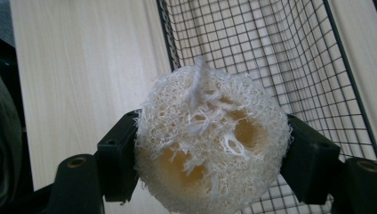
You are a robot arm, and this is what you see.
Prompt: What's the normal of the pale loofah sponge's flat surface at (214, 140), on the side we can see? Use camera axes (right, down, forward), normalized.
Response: (-0.04, 0.14, -0.99)

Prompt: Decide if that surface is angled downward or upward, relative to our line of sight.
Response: Downward.

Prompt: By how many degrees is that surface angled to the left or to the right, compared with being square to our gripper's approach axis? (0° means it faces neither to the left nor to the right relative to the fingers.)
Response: To the left by 3 degrees.

